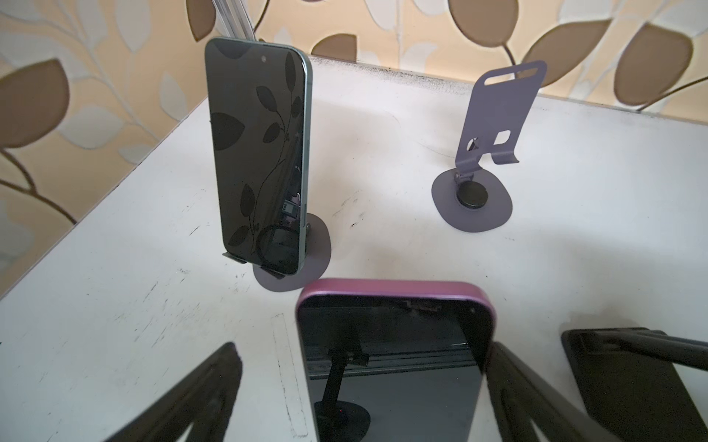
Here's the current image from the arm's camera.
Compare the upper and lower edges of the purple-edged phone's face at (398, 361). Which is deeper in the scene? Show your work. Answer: Normal (right, down, forward): (-0.12, 0.44, -0.89)
Result: Lower
